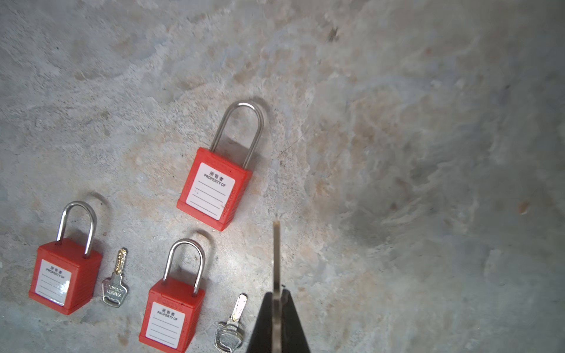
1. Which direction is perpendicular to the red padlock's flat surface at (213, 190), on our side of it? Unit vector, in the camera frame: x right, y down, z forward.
[-0.05, 0.06, -1.00]
